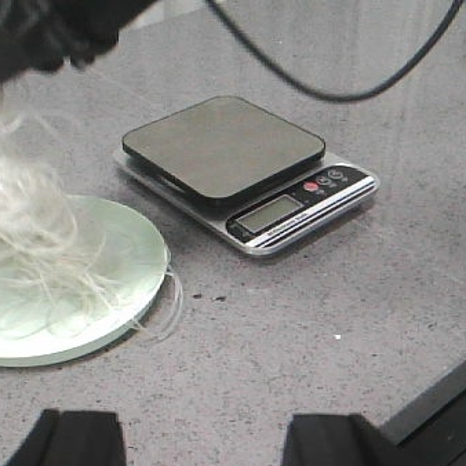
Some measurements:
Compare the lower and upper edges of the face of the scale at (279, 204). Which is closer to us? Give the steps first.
Normal (right, down, forward): [0.07, -0.76, -0.65]
Result: Lower.
